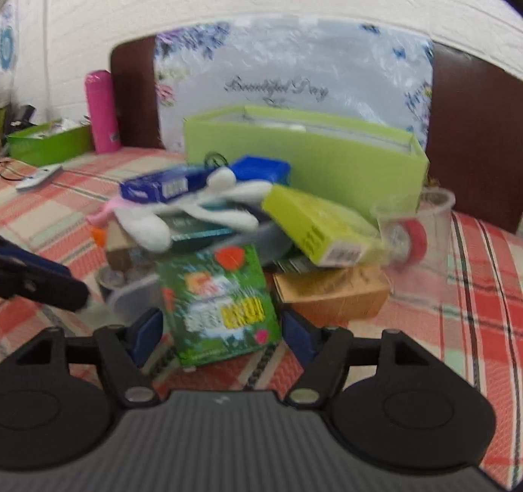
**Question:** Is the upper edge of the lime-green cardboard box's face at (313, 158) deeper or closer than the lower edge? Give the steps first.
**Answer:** Normal (right, down, forward): x=-0.43, y=0.52, z=-0.74
Result: Closer.

